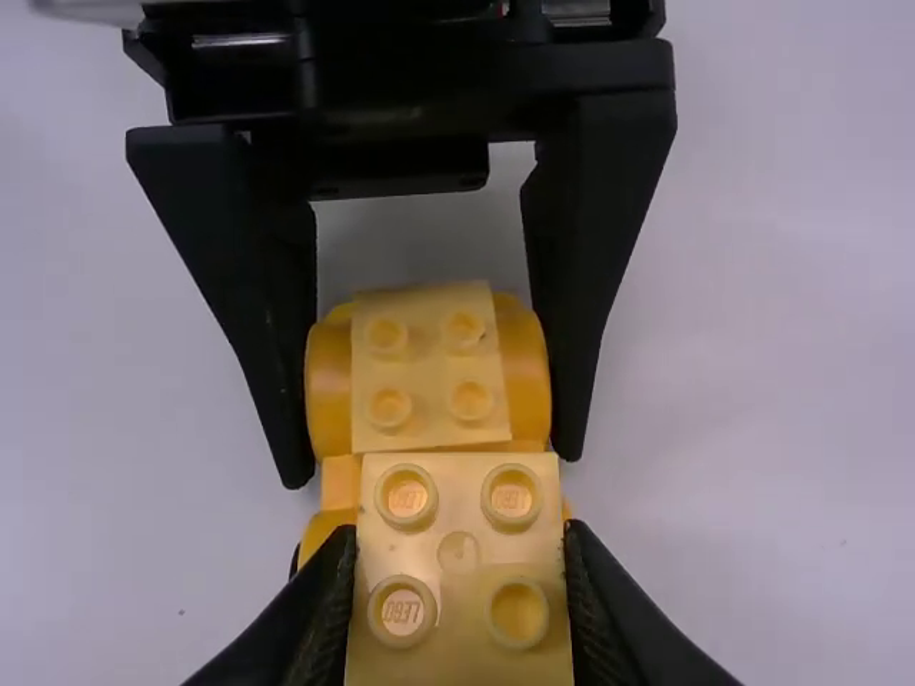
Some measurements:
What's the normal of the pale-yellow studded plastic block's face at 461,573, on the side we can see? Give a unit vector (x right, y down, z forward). x=-0.04, y=-0.58, z=-0.82
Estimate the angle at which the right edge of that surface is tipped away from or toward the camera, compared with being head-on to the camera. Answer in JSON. {"direction": "toward", "degrees": 2}
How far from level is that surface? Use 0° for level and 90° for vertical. 7 degrees
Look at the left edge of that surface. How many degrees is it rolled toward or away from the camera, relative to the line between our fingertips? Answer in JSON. {"direction": "away", "degrees": 1}
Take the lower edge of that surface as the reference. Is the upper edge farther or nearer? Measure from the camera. farther
